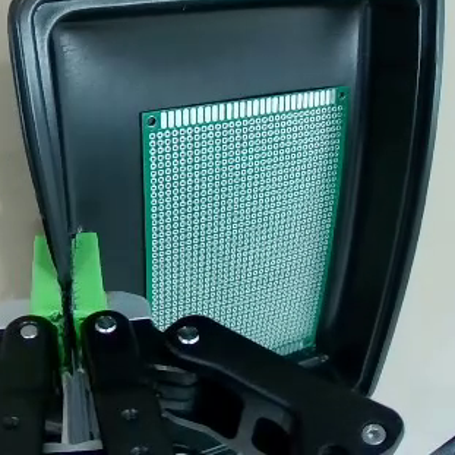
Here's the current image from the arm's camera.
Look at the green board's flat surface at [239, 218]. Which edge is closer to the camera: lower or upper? Upper
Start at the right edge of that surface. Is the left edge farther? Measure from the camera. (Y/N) N
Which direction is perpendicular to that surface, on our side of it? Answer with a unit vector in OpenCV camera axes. x=0.49, y=0.43, z=-0.76
